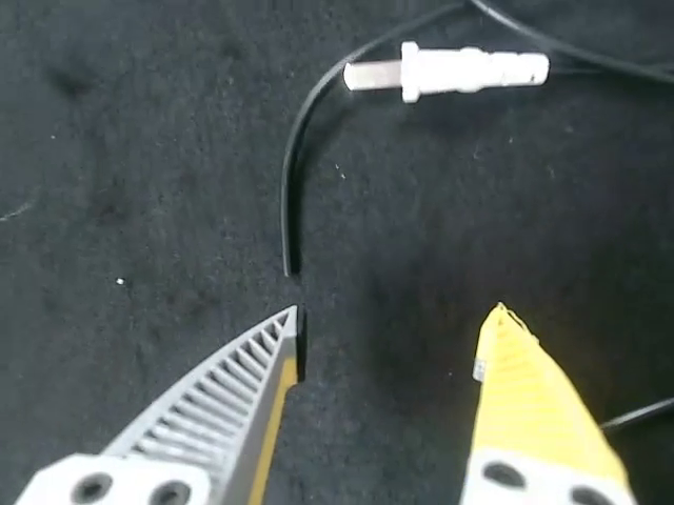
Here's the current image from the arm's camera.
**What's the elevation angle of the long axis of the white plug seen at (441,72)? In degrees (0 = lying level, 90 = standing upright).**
4 degrees.

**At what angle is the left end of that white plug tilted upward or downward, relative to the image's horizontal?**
Downward by 2 degrees.

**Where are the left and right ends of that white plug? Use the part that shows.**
(343,76) and (549,68)

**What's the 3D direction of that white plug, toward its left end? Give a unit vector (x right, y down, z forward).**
x=-0.98, y=-0.05, z=0.21

